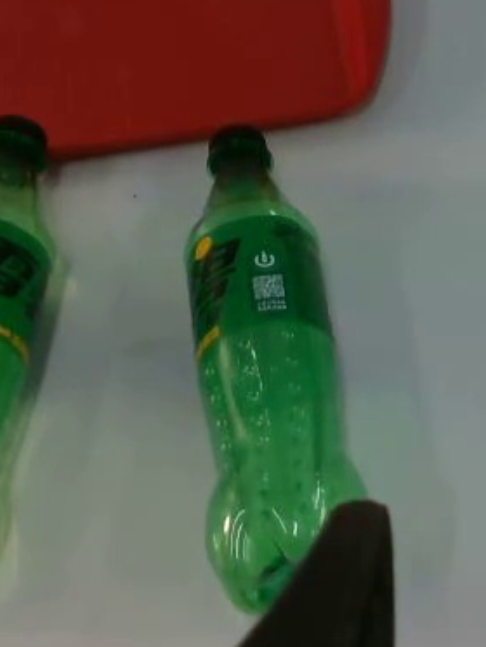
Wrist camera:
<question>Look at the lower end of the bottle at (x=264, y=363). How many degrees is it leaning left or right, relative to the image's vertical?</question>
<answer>5 degrees right</answer>
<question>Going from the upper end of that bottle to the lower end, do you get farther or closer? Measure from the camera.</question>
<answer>closer</answer>
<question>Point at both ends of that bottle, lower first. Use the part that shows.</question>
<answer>(x=287, y=608) and (x=241, y=126)</answer>
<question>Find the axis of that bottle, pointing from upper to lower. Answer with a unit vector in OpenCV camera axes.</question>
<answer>[0.07, 0.82, -0.58]</answer>
